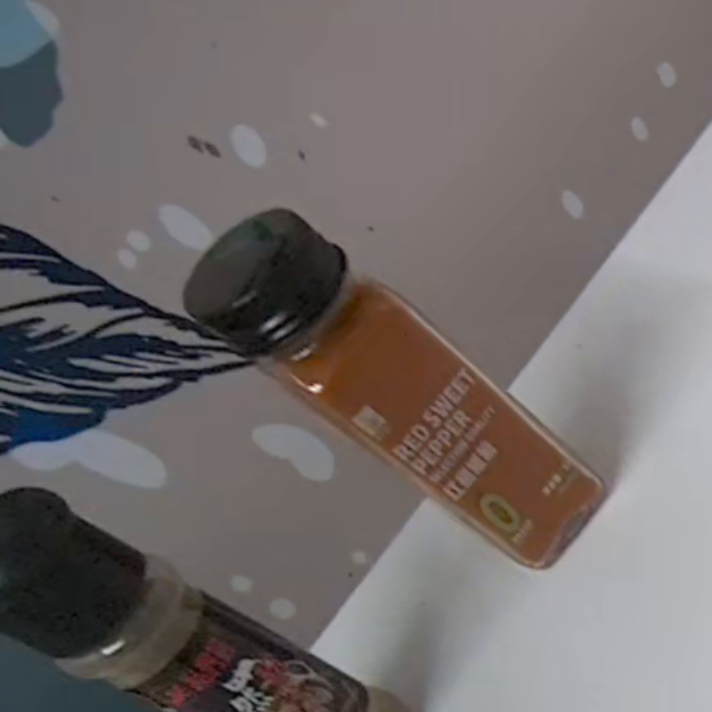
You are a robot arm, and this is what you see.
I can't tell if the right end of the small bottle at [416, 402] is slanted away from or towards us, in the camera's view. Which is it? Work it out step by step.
Ends: right [578, 533]; left [216, 240]
Axis, left to right (right, down, forward): x=0.73, y=0.62, z=0.31
Result: Away.
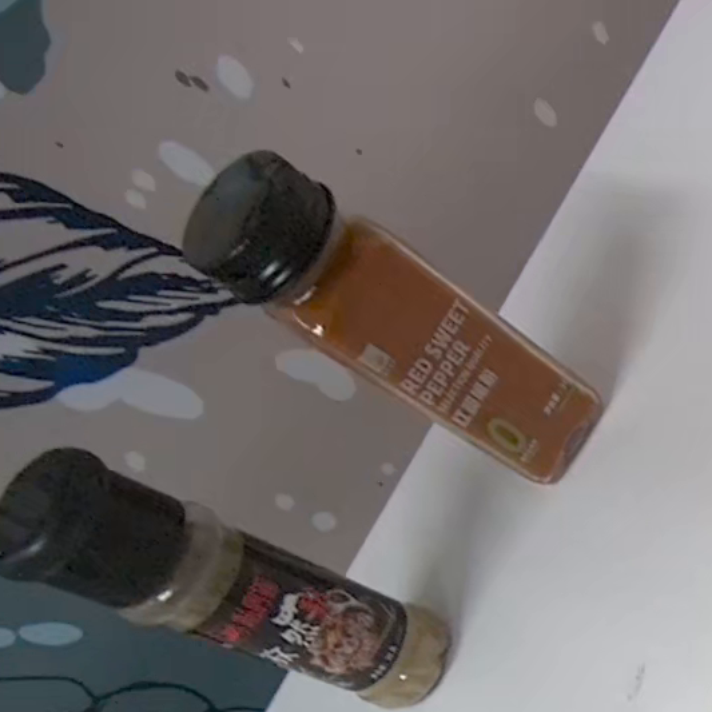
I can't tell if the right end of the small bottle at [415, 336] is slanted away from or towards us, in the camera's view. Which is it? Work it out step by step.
Ends: right [580, 448]; left [203, 192]
Axis, left to right (right, down, forward): x=0.80, y=0.50, z=0.34
Result: Away.
